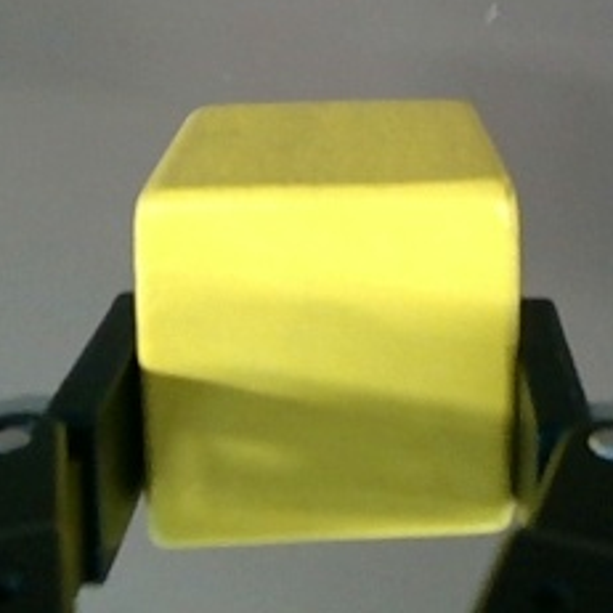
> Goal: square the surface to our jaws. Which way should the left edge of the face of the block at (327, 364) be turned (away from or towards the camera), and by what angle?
turn it 4° away from the camera
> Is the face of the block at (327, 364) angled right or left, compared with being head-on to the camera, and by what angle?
0°
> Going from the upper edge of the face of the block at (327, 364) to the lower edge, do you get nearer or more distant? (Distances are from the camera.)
more distant
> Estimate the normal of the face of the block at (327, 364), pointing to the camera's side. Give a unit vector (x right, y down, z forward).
x=-0.02, y=0.35, z=-0.93
